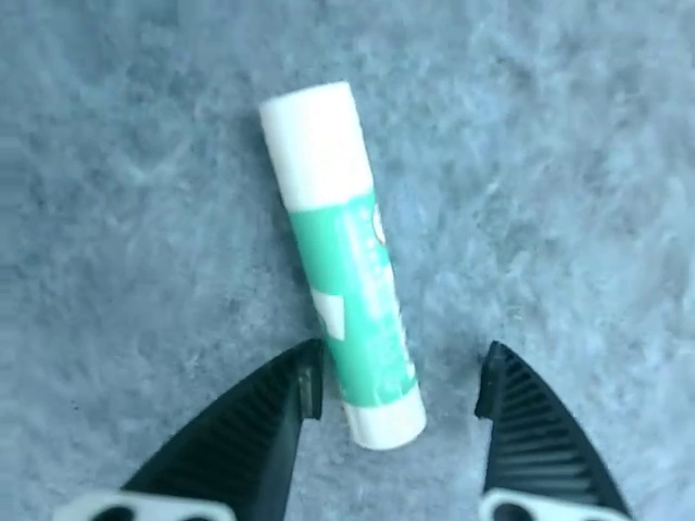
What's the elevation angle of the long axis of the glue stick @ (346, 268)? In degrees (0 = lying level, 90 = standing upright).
3 degrees
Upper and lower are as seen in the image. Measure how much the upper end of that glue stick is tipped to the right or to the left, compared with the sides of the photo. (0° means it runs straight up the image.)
Left by 13 degrees
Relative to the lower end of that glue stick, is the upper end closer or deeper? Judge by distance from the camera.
Closer
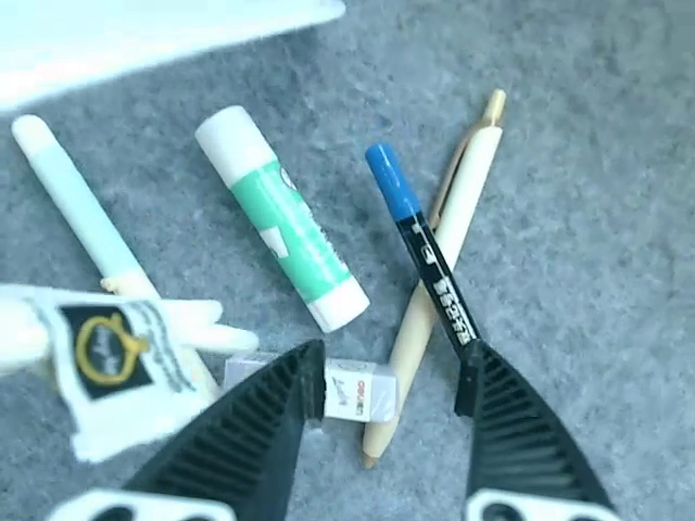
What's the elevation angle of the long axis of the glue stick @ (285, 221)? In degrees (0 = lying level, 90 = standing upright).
0 degrees
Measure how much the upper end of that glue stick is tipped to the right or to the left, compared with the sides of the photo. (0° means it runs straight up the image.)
Left by 33 degrees
